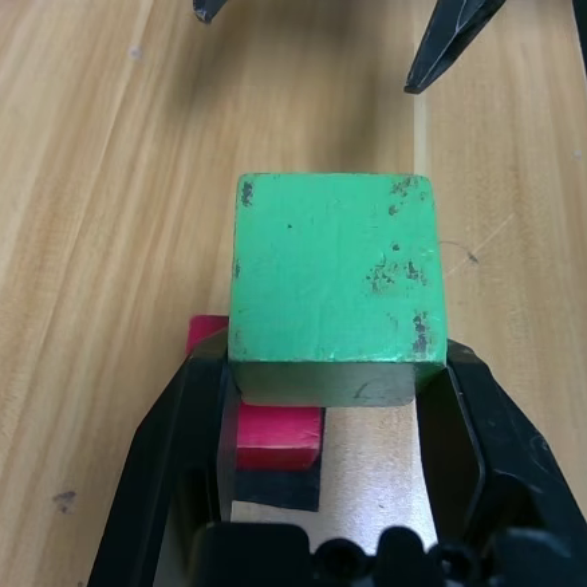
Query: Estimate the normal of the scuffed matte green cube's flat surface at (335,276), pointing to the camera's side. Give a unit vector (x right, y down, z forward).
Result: [0.00, -0.38, -0.93]
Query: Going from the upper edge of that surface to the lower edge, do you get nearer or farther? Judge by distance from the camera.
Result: Nearer
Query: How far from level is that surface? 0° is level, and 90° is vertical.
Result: 7 degrees
